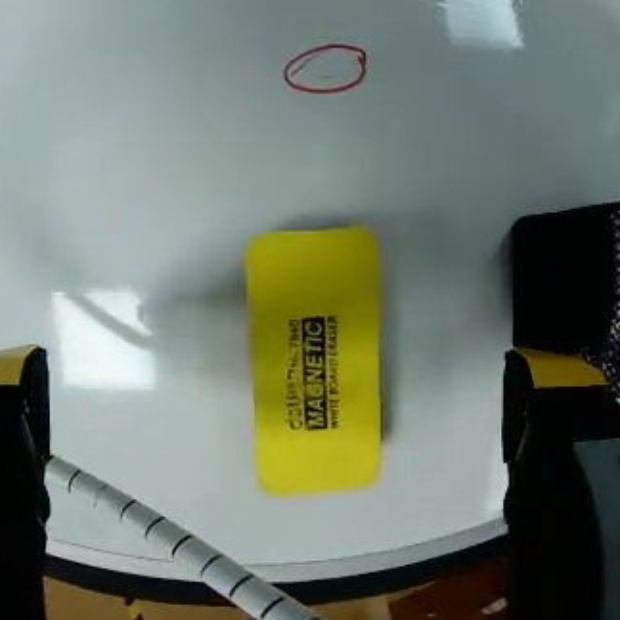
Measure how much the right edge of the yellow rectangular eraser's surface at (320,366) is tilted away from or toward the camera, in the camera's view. away by 6°
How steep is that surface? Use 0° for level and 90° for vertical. 1°
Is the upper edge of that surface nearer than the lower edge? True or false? true
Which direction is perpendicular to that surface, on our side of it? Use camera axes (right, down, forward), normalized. x=0.07, y=0.15, z=-0.99
